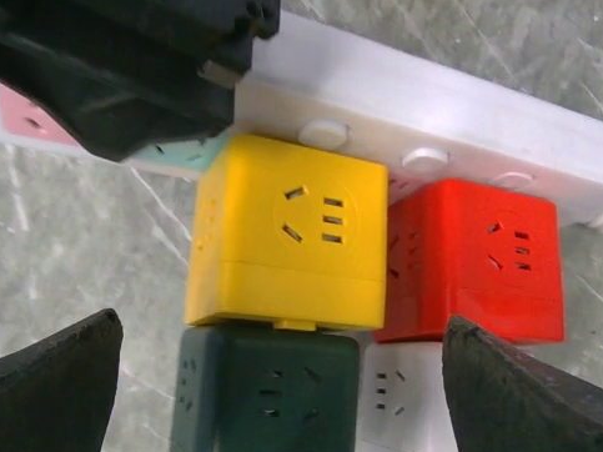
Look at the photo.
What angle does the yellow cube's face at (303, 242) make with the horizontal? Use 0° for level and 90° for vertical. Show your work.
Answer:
Normal (right, down, forward): (0.32, -0.27, -0.91)
Up: (-0.15, -0.16, -0.98)
Result: 28 degrees
